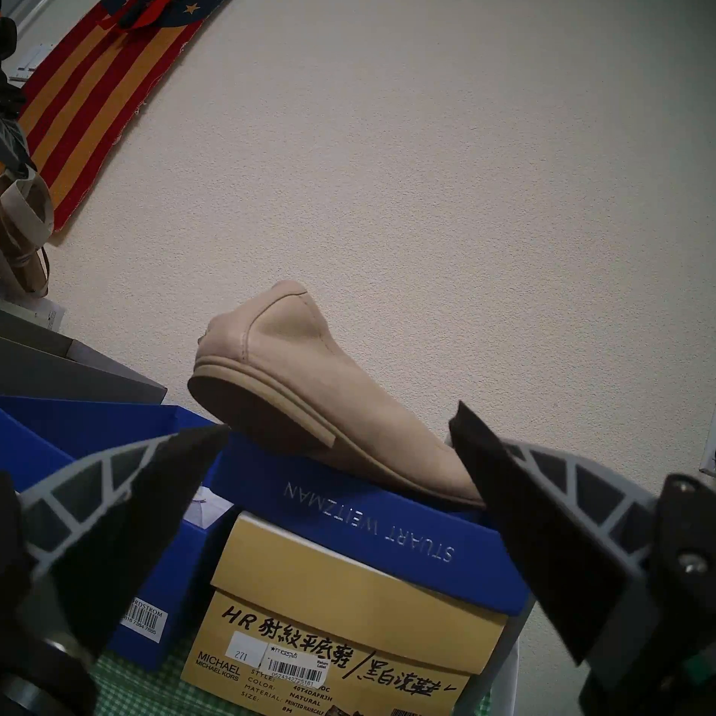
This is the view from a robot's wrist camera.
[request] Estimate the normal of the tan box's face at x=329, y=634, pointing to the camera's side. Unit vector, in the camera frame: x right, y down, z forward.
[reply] [0.02, -0.08, -1.00]
